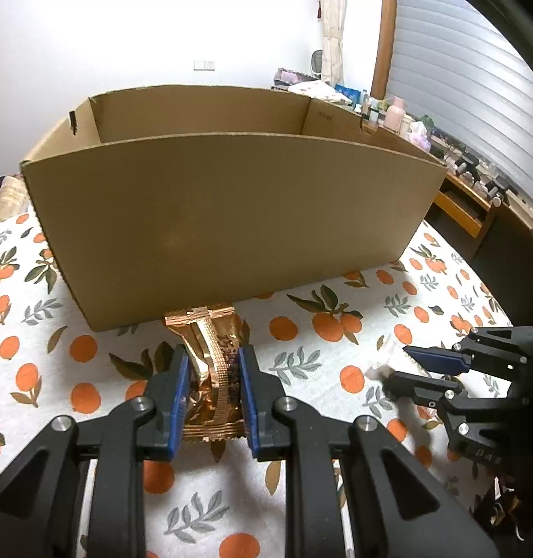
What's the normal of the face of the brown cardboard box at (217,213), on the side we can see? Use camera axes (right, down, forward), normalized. x=0.41, y=0.74, z=-0.53
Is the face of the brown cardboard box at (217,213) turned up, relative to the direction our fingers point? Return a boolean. False
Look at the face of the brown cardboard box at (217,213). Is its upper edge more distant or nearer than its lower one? Nearer
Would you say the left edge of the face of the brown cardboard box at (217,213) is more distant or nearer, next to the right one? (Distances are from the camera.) Nearer
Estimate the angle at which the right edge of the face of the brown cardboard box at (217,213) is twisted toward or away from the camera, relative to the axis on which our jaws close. Away by 18°
